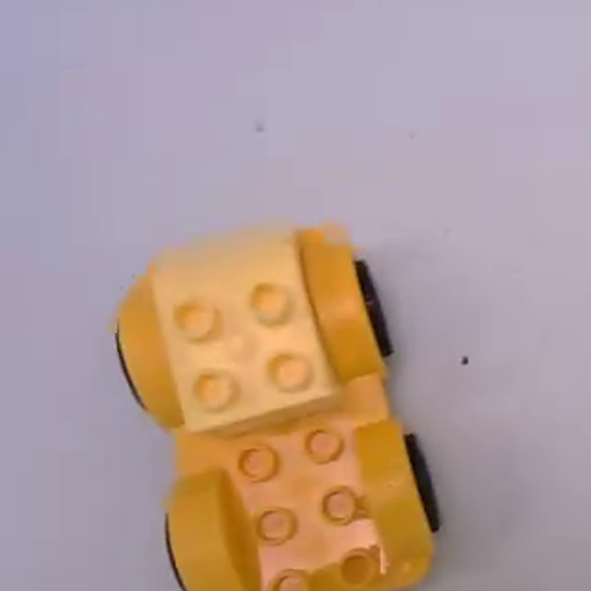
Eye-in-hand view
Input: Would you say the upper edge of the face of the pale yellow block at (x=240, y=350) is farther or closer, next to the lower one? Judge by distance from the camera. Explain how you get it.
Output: Normal (right, down, forward): (-0.16, -0.26, -0.95)
Result: Farther.
